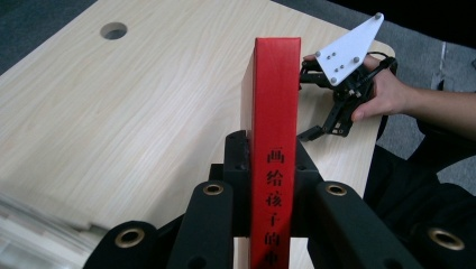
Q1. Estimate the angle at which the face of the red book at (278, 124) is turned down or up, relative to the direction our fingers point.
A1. up by 7 deg

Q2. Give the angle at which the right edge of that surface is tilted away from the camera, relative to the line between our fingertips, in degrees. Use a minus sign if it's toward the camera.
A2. -1

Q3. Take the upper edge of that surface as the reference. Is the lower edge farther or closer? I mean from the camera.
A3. farther

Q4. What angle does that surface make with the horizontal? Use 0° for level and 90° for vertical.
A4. 39 deg

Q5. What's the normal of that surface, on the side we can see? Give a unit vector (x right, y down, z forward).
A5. x=-0.02, y=0.19, z=-0.98

